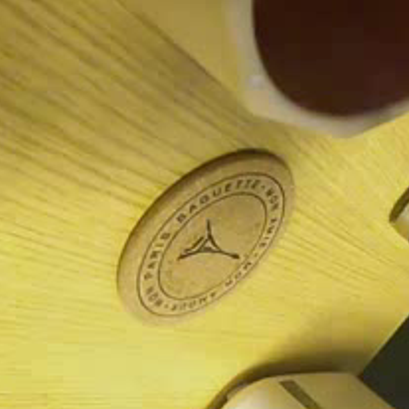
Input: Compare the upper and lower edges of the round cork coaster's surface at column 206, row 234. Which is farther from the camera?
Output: Lower.
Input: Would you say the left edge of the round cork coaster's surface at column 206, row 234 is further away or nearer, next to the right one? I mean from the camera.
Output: Nearer.
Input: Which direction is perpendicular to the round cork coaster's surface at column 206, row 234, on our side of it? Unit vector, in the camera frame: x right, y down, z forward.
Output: (0.61, 0.50, -0.61)
